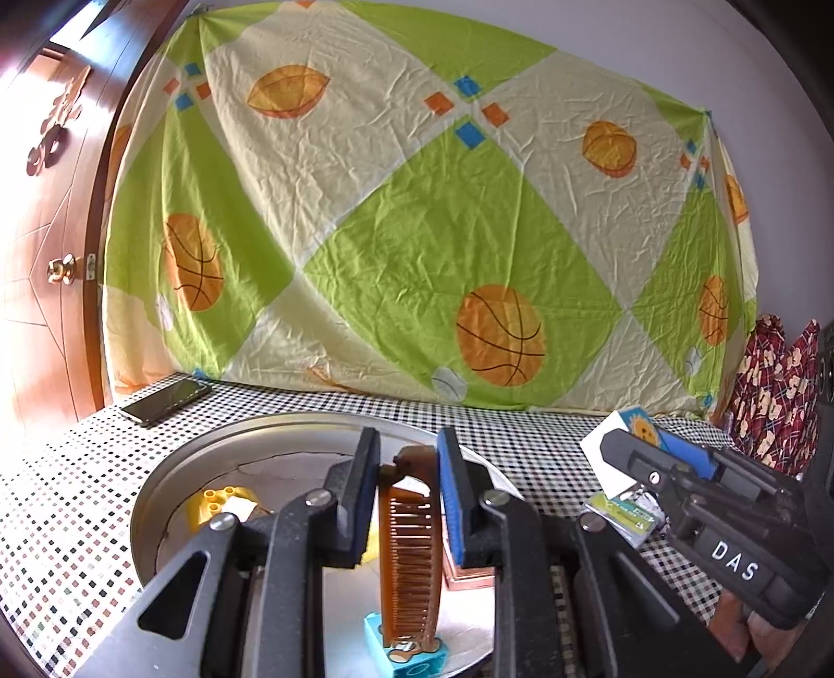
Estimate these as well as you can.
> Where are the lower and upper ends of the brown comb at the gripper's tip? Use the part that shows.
(x=410, y=662) and (x=410, y=446)
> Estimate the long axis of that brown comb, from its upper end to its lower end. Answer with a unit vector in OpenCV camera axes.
x=0.01, y=0.92, z=-0.40
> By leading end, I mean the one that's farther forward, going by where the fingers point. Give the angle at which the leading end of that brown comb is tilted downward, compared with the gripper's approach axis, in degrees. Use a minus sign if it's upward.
-54
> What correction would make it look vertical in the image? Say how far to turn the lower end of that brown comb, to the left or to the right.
0°
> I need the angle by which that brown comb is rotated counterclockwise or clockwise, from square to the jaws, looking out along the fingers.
0°
